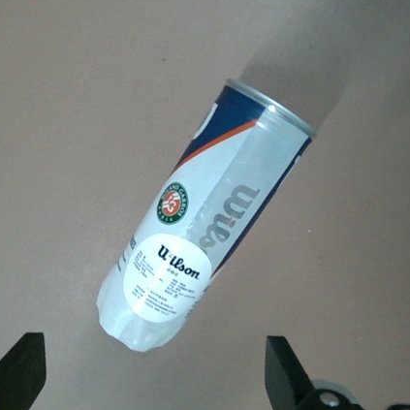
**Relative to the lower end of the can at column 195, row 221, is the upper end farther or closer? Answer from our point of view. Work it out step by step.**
Ends: upper column 272, row 99; lower column 120, row 341
Axis, lower to upper (right, down, forward): [0.52, -0.83, -0.20]
Result: closer

